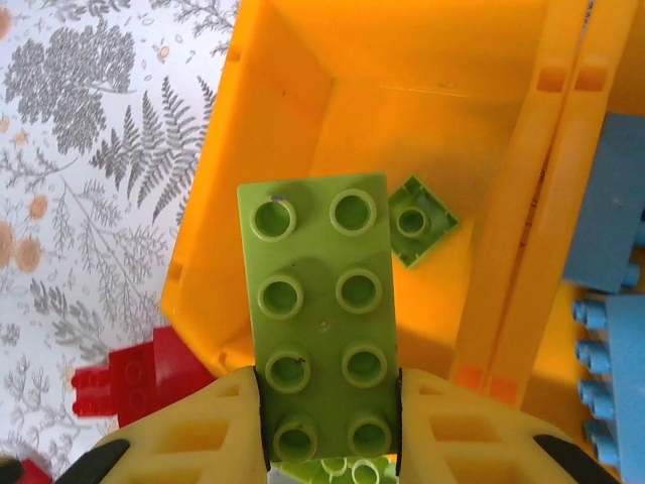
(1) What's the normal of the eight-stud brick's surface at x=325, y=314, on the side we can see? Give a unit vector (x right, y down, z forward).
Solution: x=-0.04, y=0.07, z=-1.00
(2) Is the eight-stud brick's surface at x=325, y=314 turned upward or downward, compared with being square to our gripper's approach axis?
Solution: Up
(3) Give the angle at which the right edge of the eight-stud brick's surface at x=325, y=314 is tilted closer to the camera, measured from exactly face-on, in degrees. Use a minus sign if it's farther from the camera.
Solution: 2
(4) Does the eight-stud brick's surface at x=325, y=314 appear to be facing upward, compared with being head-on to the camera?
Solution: No
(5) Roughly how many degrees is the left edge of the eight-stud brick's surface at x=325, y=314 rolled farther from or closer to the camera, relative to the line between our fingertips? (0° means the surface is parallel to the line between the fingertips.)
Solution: Farther by 2 deg
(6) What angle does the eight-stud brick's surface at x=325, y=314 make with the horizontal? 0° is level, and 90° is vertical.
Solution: 23 deg
